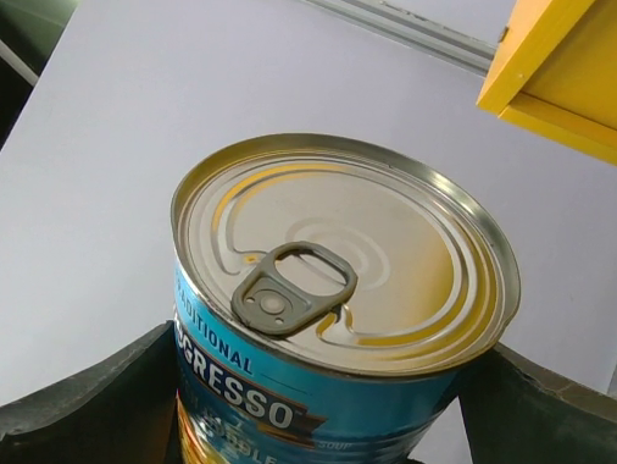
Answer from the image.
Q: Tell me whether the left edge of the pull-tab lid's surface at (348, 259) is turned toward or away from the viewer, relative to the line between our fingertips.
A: toward
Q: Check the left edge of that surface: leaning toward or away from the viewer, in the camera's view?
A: toward
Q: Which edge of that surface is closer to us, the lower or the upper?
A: lower
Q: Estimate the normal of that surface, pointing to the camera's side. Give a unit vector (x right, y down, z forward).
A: [0.16, -0.73, -0.66]
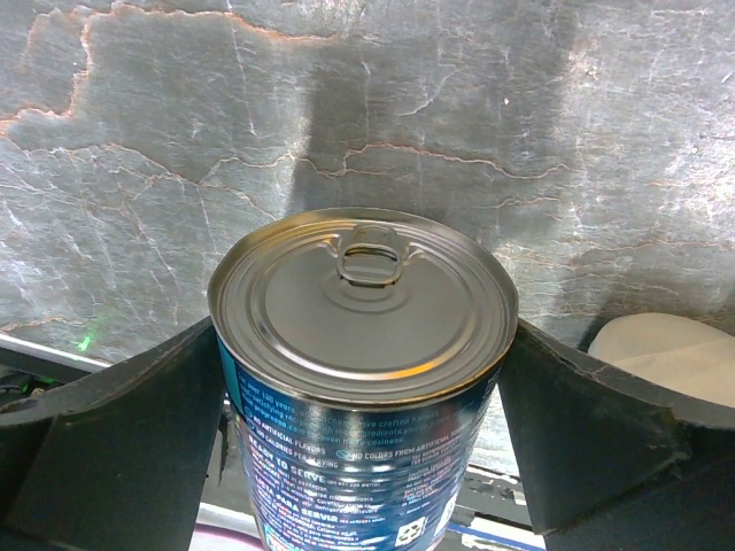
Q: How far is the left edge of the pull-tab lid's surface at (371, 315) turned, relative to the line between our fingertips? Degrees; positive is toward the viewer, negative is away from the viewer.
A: 3
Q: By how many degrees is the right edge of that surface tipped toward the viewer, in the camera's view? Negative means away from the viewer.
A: -5
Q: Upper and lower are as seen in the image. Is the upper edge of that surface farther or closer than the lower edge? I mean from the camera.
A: farther
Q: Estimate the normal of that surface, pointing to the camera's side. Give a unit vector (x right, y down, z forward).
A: [0.06, -0.76, -0.65]
